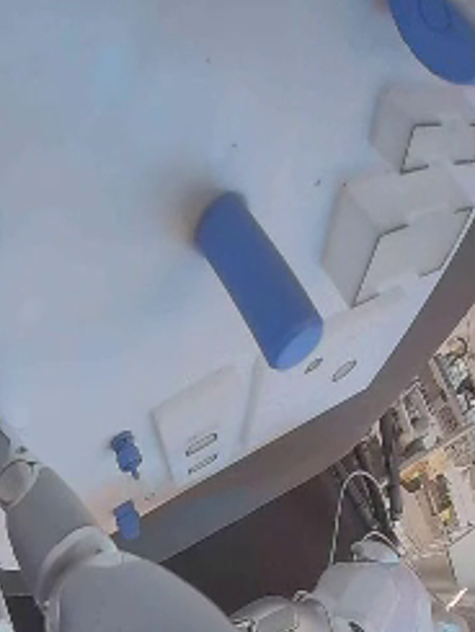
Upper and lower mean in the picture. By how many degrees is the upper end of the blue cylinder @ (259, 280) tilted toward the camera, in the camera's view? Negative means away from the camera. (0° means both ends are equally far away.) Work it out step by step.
Ends: upper (206, 211); lower (306, 355)
Axis, lower to upper (right, down, forward): x=-0.56, y=-0.72, z=0.40
Result: -26
